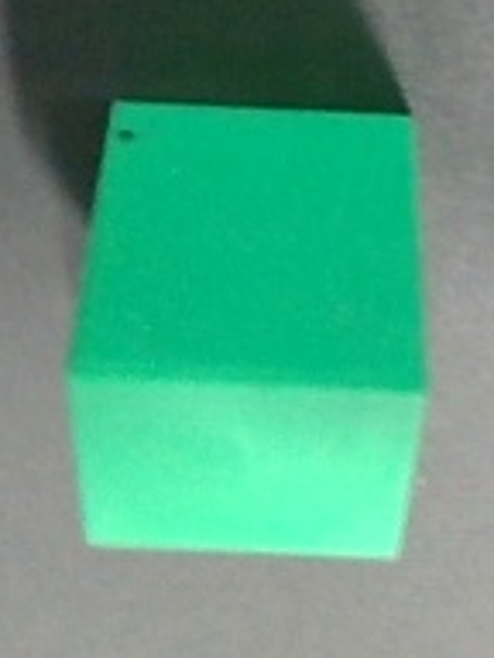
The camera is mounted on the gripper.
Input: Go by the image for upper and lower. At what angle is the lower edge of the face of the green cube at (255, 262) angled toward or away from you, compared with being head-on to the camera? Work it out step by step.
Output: Normal (right, down, forward): (0.00, -0.48, -0.88)
Result: Toward me by 31°.
